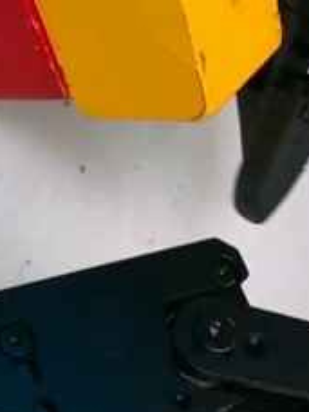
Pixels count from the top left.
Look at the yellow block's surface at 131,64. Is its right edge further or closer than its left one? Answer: closer
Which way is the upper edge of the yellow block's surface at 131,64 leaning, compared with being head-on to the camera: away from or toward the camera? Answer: toward the camera
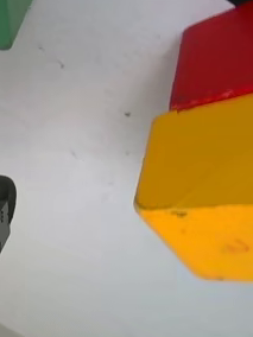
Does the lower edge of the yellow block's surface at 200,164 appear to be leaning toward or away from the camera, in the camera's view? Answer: toward the camera
